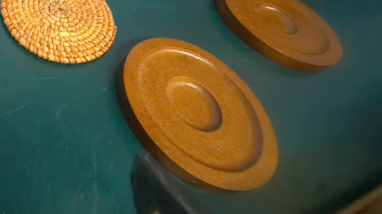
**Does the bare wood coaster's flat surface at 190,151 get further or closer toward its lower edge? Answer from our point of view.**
Closer

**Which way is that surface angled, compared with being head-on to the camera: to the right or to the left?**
To the right

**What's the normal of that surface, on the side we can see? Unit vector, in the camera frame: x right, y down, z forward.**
(0.60, -0.40, -0.69)

